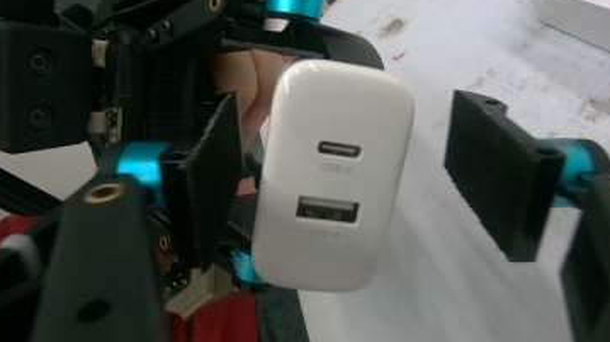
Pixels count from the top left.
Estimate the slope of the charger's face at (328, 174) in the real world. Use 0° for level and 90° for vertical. 70 degrees
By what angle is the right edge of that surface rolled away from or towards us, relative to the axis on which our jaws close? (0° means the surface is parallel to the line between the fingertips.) away from us by 3 degrees
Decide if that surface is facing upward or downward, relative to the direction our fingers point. upward
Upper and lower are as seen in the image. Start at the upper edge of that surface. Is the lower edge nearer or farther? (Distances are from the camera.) farther
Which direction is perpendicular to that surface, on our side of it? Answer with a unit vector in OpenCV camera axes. x=0.02, y=0.25, z=-0.97
